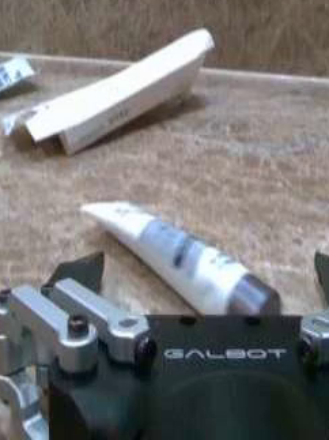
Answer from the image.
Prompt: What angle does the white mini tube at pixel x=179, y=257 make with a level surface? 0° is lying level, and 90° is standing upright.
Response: 28 degrees

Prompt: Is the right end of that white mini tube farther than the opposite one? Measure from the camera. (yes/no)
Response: no

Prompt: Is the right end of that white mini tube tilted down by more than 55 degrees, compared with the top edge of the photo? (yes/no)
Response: no

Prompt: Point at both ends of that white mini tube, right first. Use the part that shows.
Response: x=277, y=318 and x=85, y=197

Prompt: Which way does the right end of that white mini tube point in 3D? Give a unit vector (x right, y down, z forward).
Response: x=0.72, y=0.31, z=-0.61

